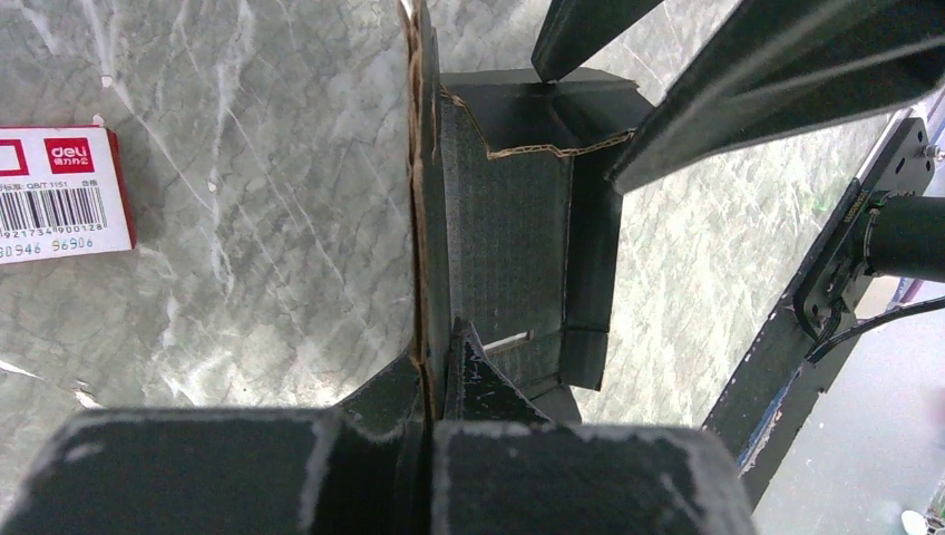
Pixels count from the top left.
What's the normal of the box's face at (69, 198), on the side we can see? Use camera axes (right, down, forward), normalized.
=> x=0.48, y=0.18, z=-0.86
